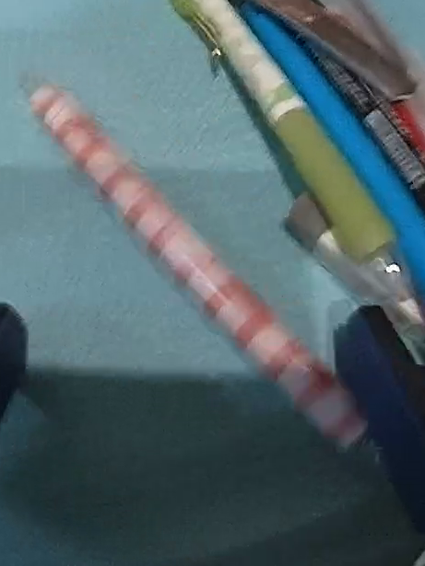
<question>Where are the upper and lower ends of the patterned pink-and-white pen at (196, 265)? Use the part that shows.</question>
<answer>(37, 85) and (360, 438)</answer>
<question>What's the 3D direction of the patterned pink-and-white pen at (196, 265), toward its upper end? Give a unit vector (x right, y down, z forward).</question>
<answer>x=-0.66, y=-0.72, z=0.22</answer>
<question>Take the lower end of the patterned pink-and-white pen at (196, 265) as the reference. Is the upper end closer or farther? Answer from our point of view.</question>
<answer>Farther</answer>
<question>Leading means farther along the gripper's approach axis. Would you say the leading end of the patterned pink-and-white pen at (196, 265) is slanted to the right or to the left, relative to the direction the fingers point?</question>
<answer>To the left</answer>
